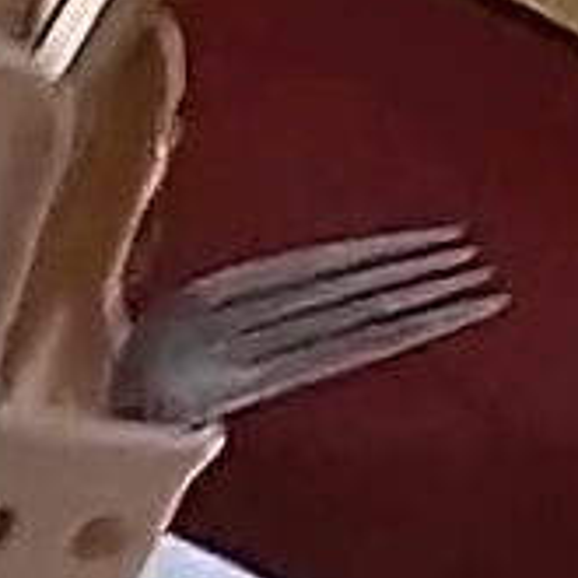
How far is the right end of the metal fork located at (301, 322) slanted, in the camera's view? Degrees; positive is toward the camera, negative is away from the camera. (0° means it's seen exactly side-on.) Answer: 3
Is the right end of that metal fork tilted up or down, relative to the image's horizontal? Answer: Up.
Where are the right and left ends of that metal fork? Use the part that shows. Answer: (494, 261) and (107, 384)
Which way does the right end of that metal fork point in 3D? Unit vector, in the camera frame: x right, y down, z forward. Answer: x=0.95, y=-0.31, z=-0.05
